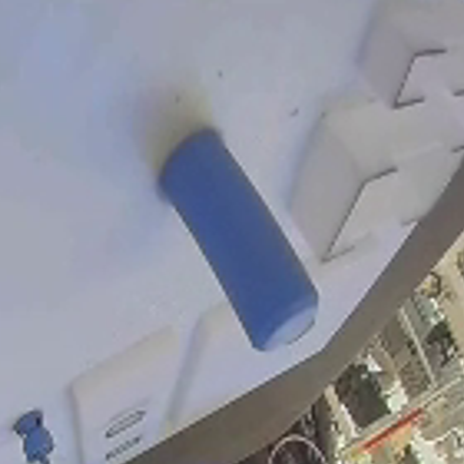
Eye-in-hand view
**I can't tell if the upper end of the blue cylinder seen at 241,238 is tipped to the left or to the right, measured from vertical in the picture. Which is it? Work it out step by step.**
Ends: upper 179,145; lower 295,339
Result: left

